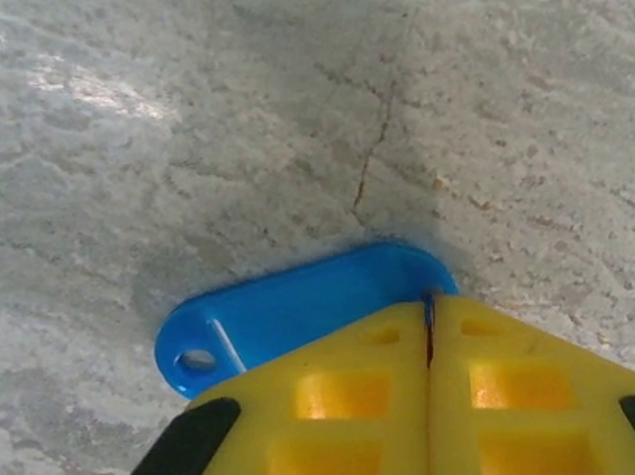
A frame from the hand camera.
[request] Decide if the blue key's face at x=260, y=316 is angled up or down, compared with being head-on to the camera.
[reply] Down
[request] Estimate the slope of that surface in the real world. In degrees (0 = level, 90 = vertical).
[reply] 7°
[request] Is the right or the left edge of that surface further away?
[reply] Left
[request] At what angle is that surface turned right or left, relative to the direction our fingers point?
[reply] Right by 3°
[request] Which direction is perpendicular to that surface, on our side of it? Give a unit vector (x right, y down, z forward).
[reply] [-0.11, 0.48, -0.87]
